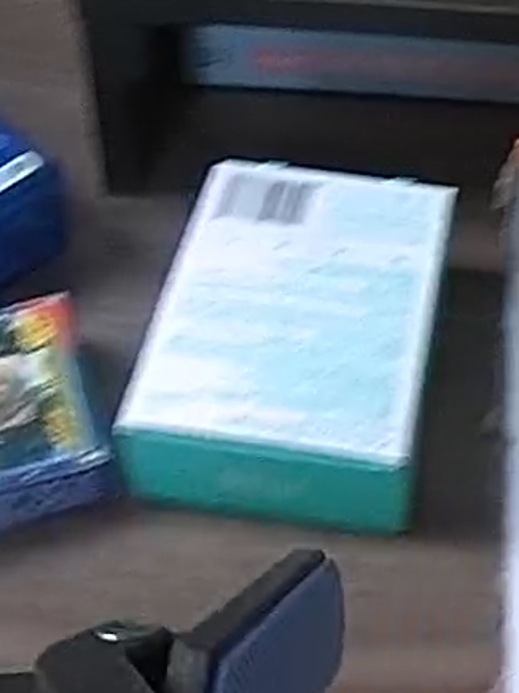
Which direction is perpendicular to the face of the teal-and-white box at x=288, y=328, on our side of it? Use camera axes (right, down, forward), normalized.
x=-0.06, y=-0.66, z=-0.75
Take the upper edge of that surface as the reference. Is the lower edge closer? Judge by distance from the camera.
yes
